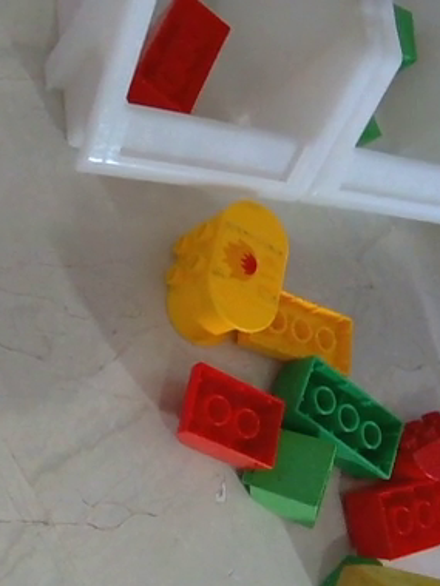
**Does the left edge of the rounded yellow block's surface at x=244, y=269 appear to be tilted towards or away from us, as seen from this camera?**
towards us

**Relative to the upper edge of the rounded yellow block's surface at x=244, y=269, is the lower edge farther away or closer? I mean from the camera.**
closer

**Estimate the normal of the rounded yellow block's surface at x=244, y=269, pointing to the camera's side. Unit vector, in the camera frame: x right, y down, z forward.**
x=0.61, y=-0.28, z=-0.74

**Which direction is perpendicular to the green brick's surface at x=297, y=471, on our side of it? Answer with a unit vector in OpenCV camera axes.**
x=-0.12, y=-0.56, z=-0.82

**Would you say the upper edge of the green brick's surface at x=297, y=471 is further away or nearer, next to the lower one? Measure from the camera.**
further away

